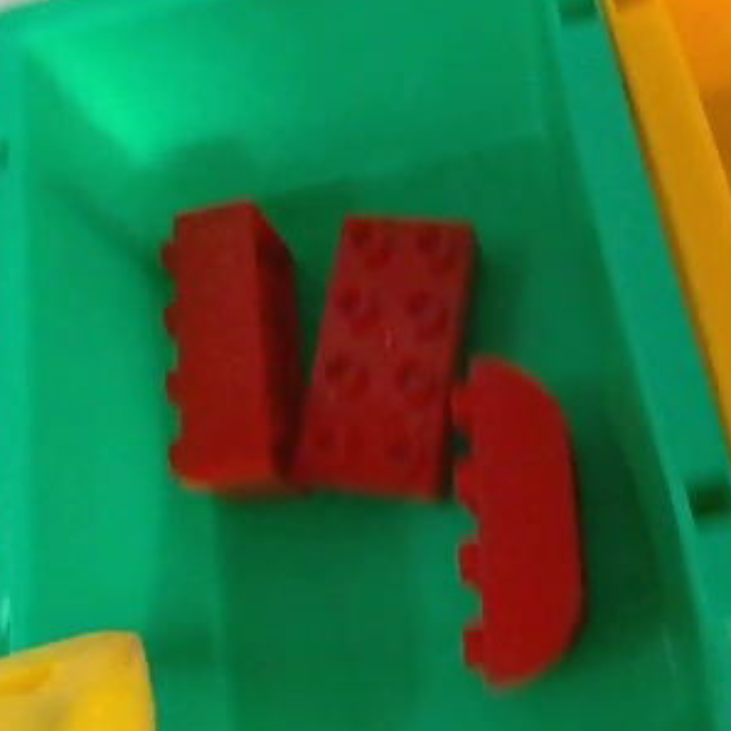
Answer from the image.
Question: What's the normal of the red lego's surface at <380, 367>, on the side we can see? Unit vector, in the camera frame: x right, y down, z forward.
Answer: (-0.18, -0.28, -0.94)

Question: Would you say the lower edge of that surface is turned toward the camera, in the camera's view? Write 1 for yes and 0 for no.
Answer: 1

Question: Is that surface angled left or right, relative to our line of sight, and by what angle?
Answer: left by 10°

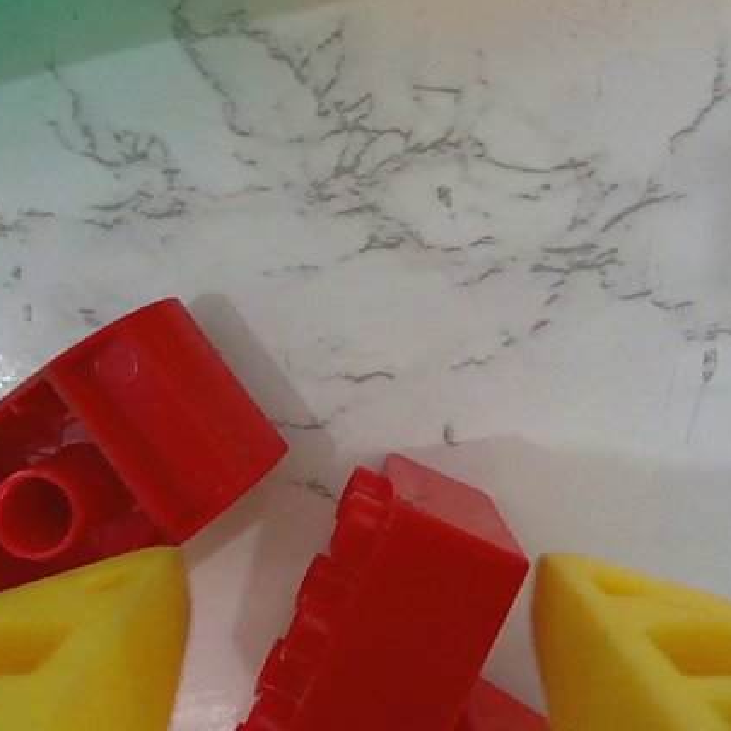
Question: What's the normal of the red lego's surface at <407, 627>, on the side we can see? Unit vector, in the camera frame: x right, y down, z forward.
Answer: (-0.02, 0.16, -0.99)

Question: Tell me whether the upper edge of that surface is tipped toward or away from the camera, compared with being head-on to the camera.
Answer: toward

